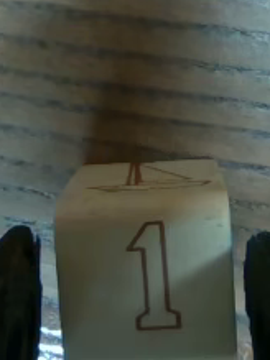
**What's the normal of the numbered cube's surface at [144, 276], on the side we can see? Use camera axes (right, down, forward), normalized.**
x=-0.03, y=0.18, z=-0.98

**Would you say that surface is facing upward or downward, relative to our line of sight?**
Downward

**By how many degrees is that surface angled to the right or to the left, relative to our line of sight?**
0 deg

